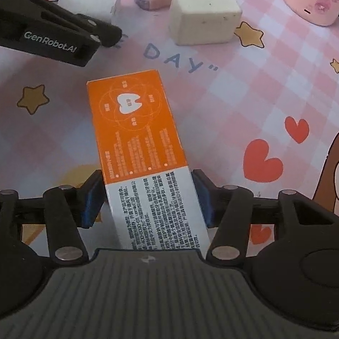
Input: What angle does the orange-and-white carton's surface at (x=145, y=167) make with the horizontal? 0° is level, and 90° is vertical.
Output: 2 deg
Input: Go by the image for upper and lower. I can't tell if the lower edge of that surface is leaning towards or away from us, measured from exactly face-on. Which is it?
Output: towards
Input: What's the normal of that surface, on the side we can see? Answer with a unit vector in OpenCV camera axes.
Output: x=0.11, y=-0.24, z=-0.96
